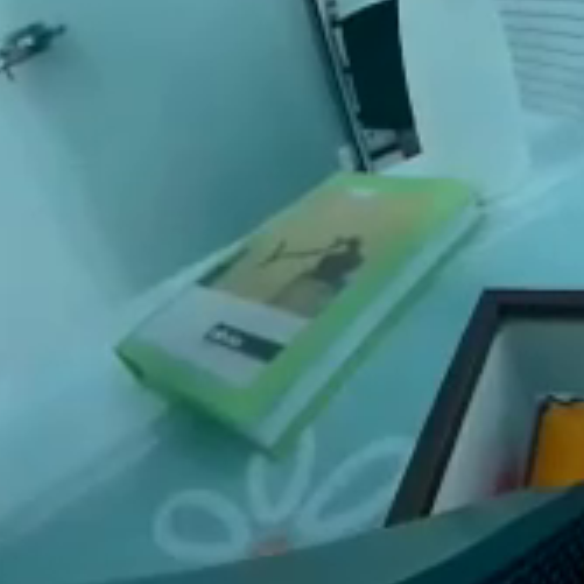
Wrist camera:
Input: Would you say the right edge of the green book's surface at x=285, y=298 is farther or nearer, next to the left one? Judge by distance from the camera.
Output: Nearer
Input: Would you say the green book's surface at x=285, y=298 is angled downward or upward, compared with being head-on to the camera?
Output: Up
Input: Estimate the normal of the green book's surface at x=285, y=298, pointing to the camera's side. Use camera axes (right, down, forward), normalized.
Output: [-0.40, -0.74, -0.53]
